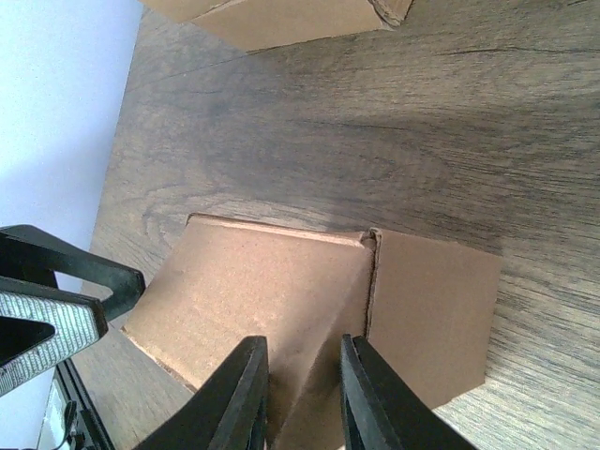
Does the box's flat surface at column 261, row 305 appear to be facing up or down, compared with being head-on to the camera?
up
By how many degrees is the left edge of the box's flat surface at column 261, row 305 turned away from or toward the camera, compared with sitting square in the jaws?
35° away
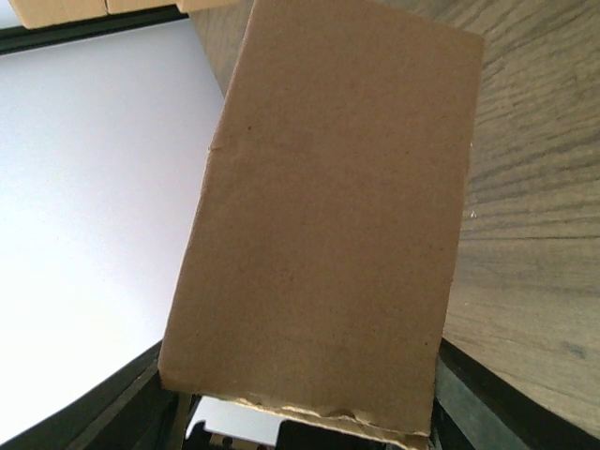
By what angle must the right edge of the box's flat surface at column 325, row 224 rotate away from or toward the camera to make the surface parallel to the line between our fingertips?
turn it 5° toward the camera
